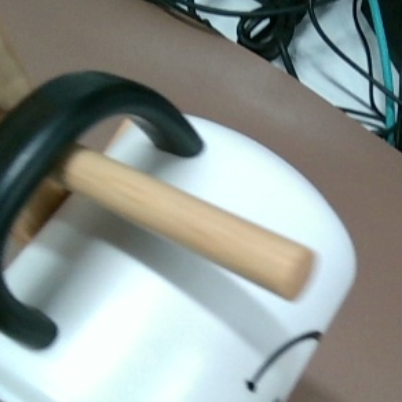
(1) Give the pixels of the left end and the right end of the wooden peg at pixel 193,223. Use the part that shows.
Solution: 65,160 and 309,280
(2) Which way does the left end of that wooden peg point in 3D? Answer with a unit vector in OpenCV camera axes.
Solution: [-0.74, -0.34, 0.58]
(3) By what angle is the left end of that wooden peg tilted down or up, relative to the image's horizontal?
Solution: up by 26 degrees
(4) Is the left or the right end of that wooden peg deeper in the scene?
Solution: the left end
